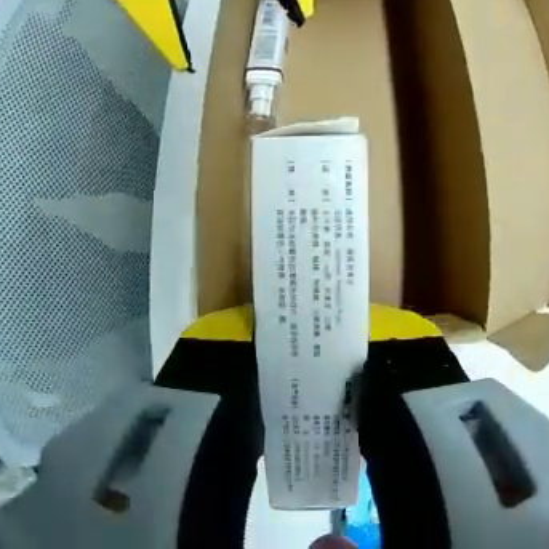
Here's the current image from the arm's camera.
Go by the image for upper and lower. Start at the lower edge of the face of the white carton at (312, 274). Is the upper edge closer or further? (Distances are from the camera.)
closer
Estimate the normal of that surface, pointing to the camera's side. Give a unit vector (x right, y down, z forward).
x=-0.08, y=0.16, z=-0.98
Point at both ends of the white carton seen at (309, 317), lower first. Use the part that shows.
(307, 509) and (310, 119)
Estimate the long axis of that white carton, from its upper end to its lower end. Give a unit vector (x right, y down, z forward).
x=-0.01, y=0.99, z=0.15
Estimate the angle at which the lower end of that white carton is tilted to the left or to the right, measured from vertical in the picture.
0°
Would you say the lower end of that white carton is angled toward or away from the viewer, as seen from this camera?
away from the viewer
